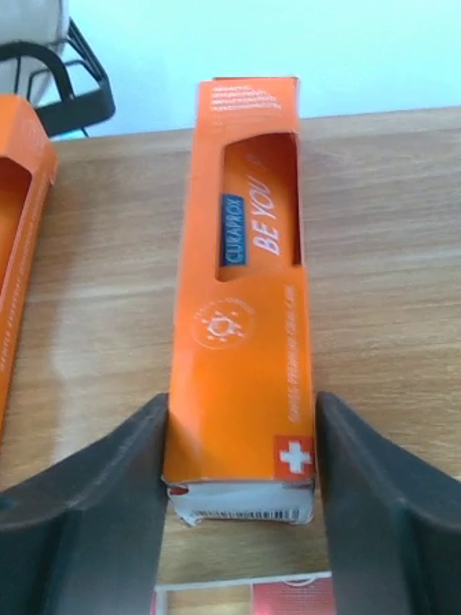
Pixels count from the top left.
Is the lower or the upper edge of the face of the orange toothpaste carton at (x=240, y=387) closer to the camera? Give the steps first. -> Normal (right, down, forward): (-0.05, -0.56, -0.83)
Result: Lower.
